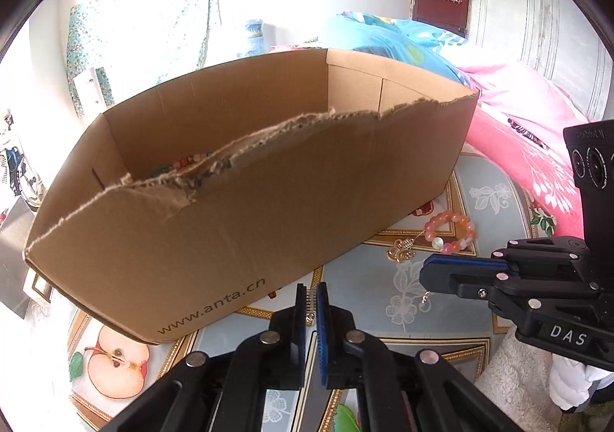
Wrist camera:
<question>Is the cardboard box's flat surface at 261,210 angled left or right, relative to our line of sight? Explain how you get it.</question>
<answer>Normal (right, down, forward): [0.53, 0.63, -0.57]
Result: Right.</answer>
